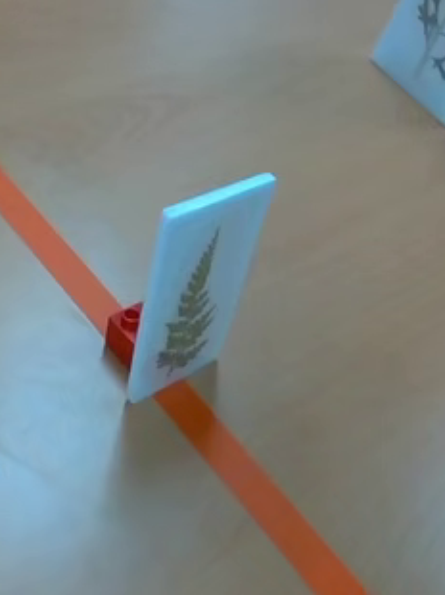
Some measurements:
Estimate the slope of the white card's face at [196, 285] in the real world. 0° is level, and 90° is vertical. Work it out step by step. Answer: Normal (right, down, forward): x=0.65, y=0.61, z=-0.45
Up: x=0.25, y=-0.62, z=-0.74
Result: 83 degrees
